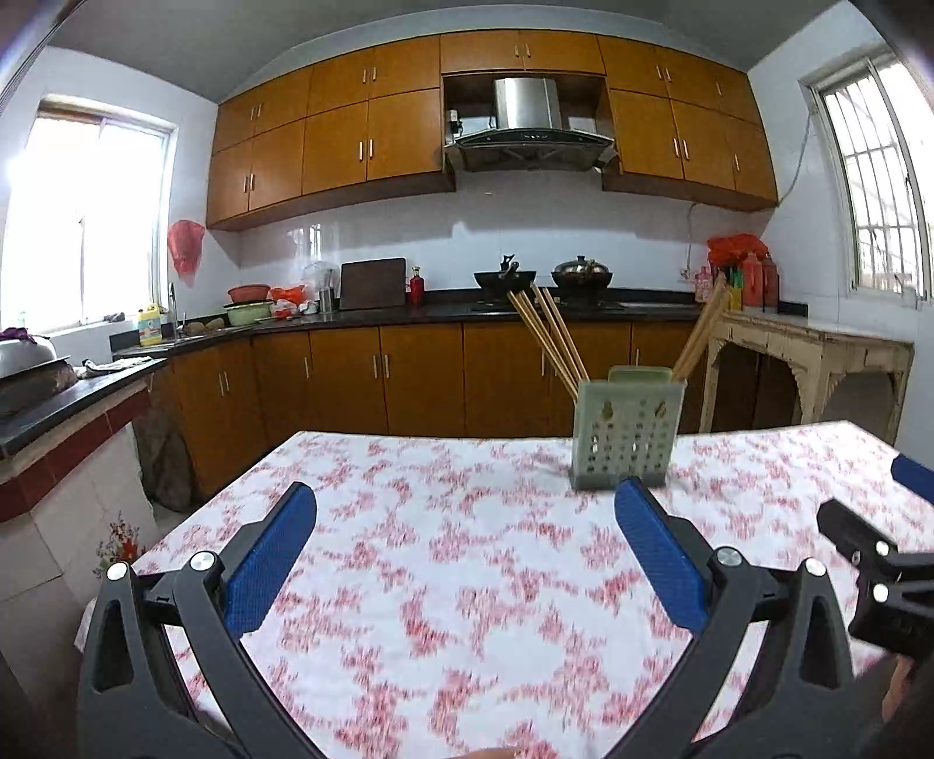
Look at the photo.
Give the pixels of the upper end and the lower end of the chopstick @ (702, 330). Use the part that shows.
(727, 277) and (674, 382)
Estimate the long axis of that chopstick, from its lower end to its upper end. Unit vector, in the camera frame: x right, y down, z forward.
[0.32, -0.83, -0.45]
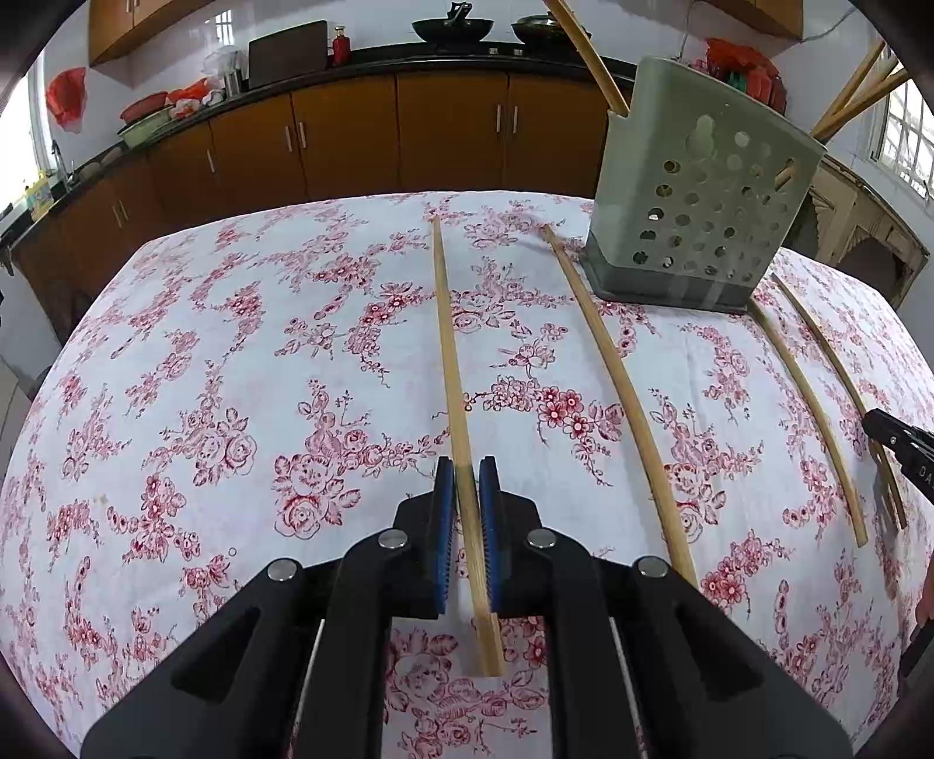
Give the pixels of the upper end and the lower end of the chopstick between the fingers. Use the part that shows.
(433, 217) and (492, 677)
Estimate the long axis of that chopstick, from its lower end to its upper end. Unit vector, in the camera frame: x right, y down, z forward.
[-0.12, -0.77, 0.63]
